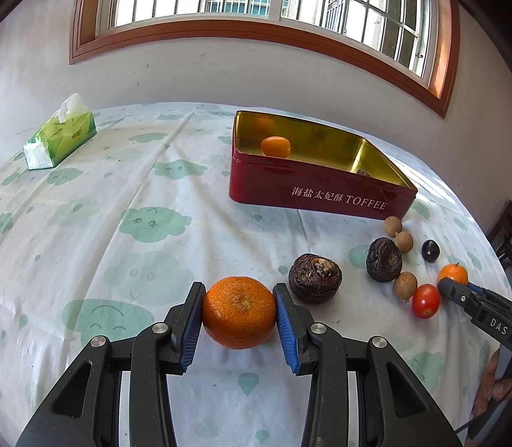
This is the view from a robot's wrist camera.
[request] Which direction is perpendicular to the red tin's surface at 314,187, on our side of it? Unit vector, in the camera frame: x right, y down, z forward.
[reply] x=0.06, y=0.66, z=-0.75
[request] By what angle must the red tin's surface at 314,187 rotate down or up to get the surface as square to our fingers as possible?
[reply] Turn it 29° up.
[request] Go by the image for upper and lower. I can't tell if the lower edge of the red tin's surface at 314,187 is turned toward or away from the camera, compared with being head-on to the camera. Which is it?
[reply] Away.
